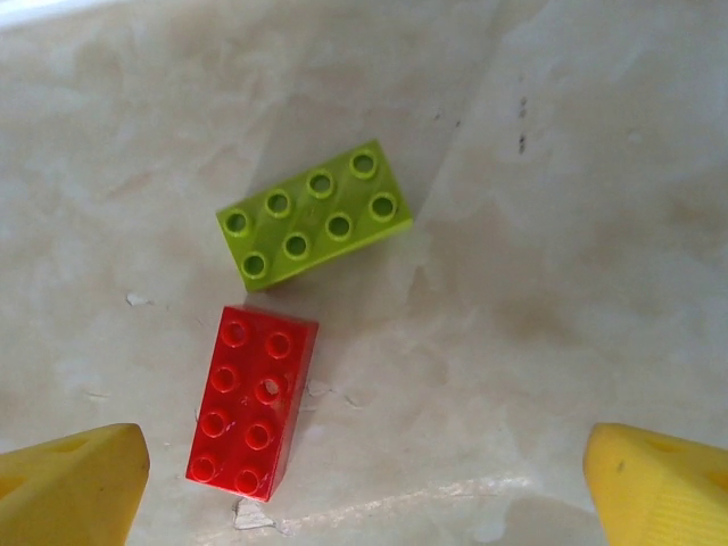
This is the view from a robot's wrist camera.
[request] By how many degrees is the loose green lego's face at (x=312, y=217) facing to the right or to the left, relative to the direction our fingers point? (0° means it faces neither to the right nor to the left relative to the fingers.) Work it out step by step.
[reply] Normal (right, down, forward): (-0.12, -0.06, -0.99)
Fingers: (0.00, -0.43, 0.91)
Result: Left by 8 degrees
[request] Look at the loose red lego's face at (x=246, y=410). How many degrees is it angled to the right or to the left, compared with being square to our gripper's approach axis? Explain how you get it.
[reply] Normal (right, down, forward): (-0.06, -0.04, -1.00)
Fingers: (0.00, -0.43, 0.91)
Result: Left by 4 degrees
